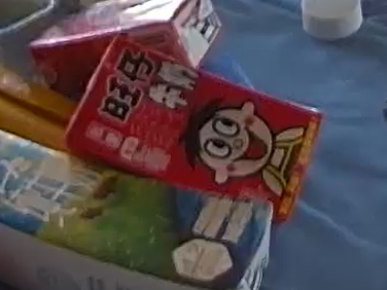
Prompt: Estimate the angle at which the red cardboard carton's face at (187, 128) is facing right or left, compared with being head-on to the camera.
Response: Right by 4°

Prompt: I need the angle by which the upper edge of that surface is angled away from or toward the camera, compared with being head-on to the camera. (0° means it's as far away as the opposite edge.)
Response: Away from the camera by 12°

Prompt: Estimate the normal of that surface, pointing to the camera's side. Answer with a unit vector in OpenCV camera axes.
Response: (0.07, -0.18, -0.98)

